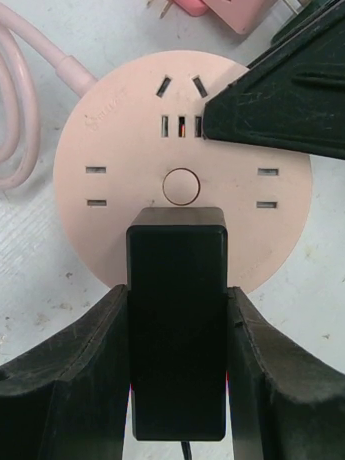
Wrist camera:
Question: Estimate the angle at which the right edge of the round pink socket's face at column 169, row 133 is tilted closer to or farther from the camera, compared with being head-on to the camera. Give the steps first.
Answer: Normal (right, down, forward): x=-0.08, y=0.16, z=-0.98
Result: 5° closer to the camera

